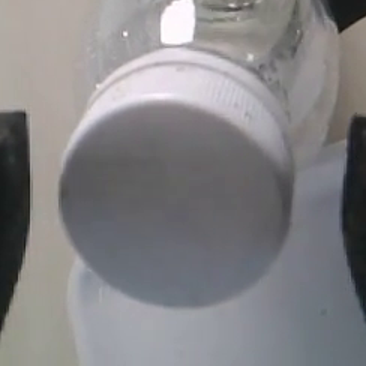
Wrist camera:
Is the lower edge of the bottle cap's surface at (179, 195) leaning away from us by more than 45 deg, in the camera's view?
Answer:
No.
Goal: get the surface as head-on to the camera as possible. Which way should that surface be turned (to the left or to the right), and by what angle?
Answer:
Turn it to the right by 9 deg.
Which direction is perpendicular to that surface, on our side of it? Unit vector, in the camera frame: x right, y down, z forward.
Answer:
(-0.13, 0.49, -0.86)
